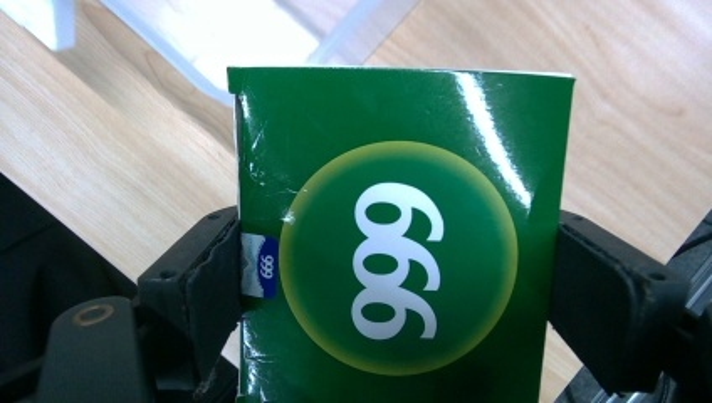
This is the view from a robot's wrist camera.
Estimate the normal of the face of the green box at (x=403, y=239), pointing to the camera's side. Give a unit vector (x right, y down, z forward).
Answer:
x=-0.04, y=0.14, z=-0.99
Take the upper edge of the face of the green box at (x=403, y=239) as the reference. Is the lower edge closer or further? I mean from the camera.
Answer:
Further
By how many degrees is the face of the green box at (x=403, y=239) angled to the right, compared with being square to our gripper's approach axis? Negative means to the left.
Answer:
-3
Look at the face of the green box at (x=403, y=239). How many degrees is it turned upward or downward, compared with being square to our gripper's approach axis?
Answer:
10° up
